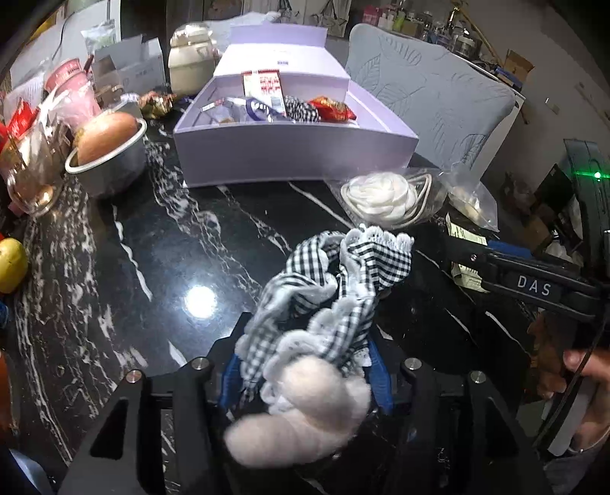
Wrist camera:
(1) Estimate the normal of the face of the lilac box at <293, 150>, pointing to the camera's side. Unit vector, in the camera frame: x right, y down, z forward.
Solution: x=0.17, y=0.78, z=-0.60
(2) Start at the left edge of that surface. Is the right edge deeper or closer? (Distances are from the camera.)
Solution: deeper
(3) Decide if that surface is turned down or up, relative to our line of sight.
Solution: down
